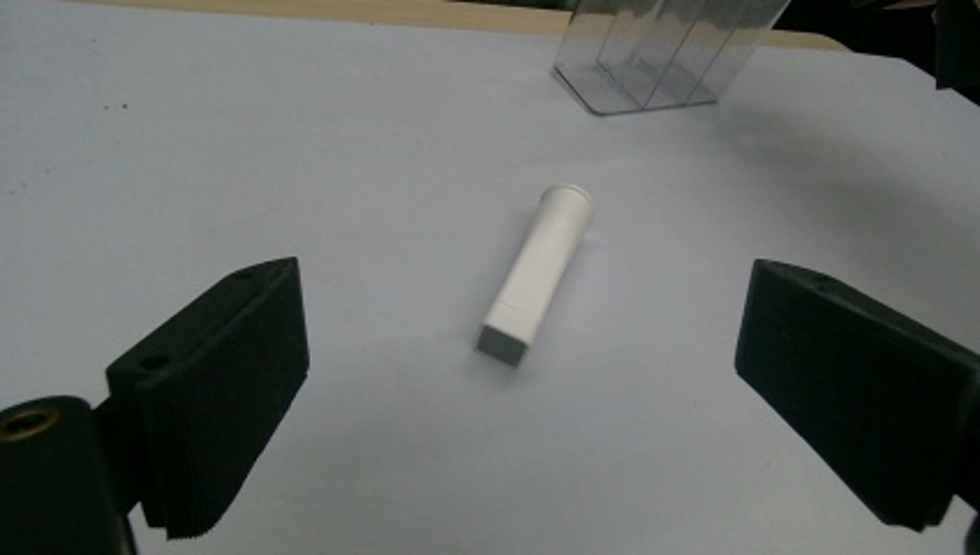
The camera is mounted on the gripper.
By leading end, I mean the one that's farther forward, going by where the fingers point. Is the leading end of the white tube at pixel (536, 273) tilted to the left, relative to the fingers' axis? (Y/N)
N
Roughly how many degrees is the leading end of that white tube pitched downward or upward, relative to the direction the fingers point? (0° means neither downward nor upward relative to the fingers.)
up by 31°
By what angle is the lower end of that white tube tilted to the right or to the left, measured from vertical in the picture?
left by 26°
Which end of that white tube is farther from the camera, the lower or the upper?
upper
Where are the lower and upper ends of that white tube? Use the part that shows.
(495, 357) and (577, 187)
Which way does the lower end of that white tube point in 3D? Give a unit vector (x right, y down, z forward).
(-0.39, 0.69, -0.62)
